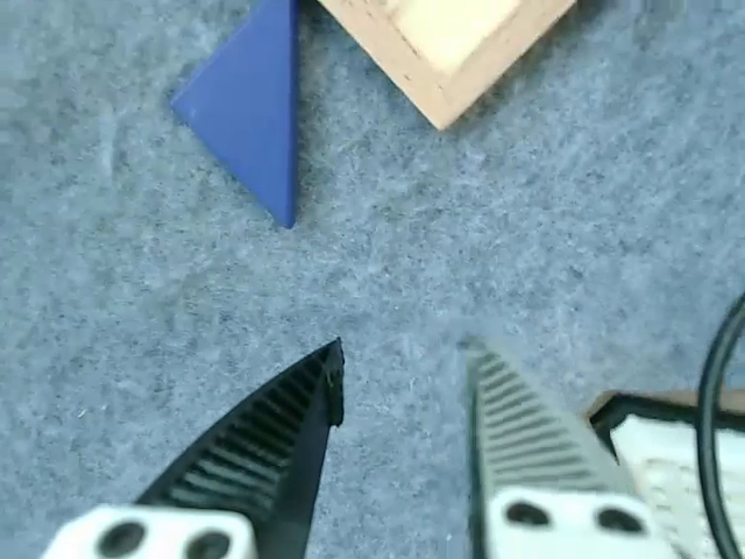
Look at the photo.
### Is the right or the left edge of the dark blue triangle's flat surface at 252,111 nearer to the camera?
Right.

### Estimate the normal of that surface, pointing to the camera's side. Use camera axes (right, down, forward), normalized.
(-0.11, 0.35, -0.93)

